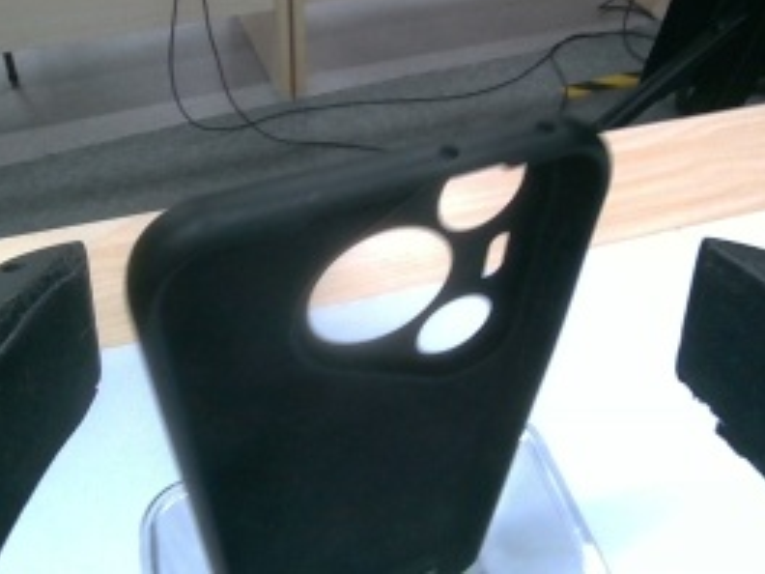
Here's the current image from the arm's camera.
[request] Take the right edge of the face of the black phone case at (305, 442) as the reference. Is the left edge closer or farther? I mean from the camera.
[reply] closer
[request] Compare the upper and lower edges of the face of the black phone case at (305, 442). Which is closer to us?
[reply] upper
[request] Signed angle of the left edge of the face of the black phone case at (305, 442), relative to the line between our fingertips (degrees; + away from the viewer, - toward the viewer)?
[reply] -21
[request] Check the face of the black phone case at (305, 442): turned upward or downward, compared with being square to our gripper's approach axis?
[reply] down
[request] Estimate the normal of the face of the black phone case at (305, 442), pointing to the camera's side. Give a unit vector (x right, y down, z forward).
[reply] (0.42, 0.66, -0.62)
